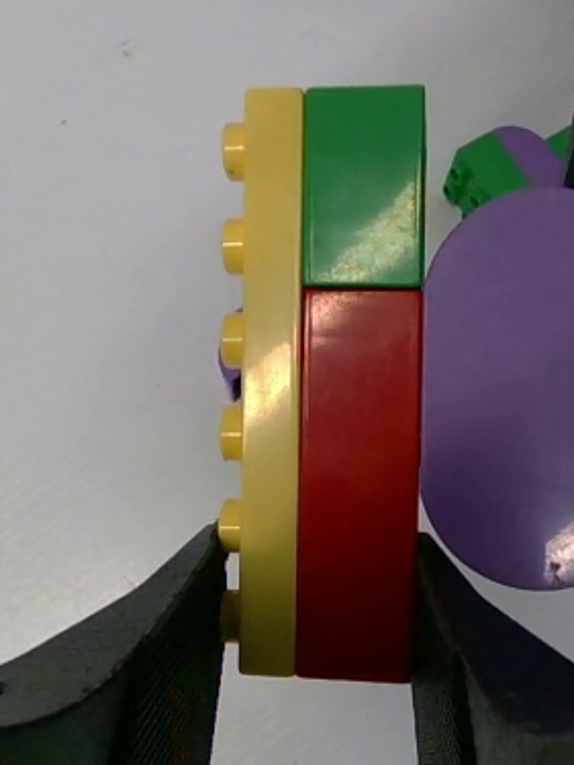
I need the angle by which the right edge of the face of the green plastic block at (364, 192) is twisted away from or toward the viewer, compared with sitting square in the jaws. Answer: toward by 5°
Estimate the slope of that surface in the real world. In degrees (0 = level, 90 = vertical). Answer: 17°
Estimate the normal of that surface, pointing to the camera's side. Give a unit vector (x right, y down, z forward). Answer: [-0.18, -0.04, -0.98]
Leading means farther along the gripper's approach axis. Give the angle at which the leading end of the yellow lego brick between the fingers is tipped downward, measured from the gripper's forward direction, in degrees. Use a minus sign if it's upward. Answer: -42
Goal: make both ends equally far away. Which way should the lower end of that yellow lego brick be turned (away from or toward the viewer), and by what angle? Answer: turn it away from the viewer by 2°
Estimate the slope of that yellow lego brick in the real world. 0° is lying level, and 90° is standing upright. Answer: 15°
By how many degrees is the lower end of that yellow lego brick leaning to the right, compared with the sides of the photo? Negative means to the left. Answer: -1
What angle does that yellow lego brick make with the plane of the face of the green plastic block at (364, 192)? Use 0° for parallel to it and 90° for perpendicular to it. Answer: 1°
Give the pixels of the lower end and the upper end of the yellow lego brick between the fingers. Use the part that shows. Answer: (262, 674) and (272, 89)
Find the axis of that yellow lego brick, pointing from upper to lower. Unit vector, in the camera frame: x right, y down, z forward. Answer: [-0.02, 1.00, -0.03]
